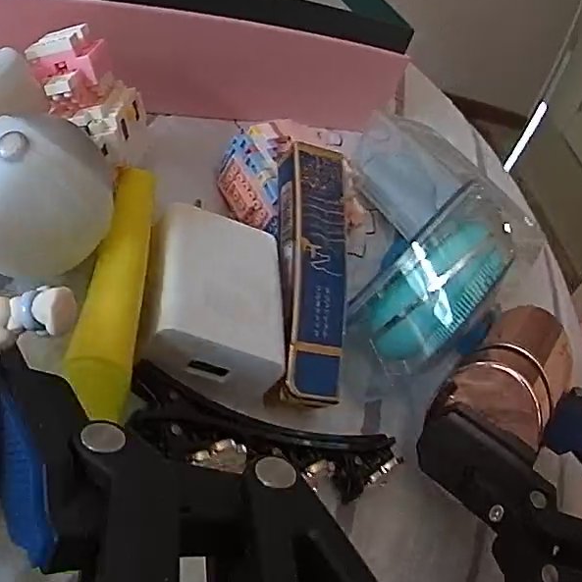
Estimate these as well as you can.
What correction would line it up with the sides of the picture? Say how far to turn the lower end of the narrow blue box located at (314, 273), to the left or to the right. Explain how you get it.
Ends: lower (308, 405); upper (306, 140)
Result: 0°

